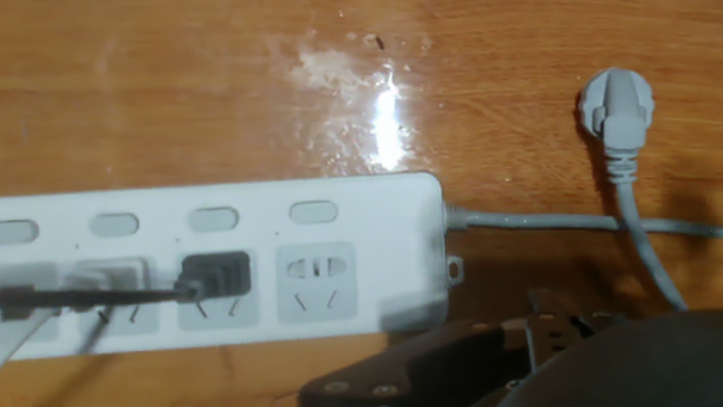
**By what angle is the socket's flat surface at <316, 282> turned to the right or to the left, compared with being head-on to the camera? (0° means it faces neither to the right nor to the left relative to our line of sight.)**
To the left by 8°

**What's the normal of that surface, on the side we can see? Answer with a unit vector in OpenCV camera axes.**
[-0.07, 0.07, -1.00]

